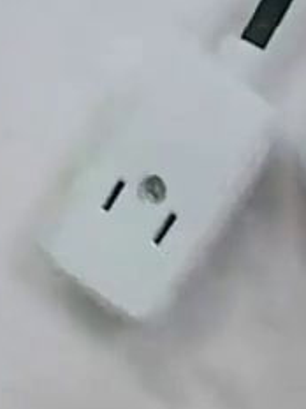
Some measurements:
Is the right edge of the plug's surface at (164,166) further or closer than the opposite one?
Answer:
Closer.
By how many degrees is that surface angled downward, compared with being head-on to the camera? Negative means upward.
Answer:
-5
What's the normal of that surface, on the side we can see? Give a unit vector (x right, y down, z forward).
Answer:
(-0.16, -0.04, -0.99)
